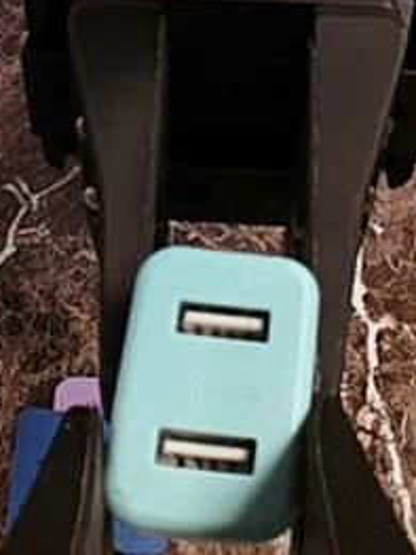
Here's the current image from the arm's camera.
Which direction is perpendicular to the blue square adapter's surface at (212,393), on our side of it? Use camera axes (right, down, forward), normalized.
[0.03, -0.34, -0.94]

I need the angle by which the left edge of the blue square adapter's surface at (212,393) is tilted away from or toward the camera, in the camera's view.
2° toward the camera.

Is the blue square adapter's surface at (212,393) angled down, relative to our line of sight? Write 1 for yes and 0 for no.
0

